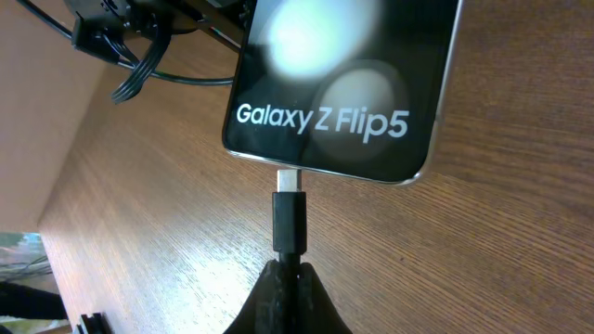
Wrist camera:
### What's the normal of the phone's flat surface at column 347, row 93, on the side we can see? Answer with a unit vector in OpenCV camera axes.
x=-0.51, y=-0.12, z=-0.85

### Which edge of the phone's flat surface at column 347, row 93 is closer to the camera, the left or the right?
The right edge

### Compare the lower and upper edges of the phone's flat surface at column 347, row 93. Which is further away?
The upper edge

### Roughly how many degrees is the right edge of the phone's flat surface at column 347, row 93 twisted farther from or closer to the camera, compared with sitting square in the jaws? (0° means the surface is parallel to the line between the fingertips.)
31° closer to the camera

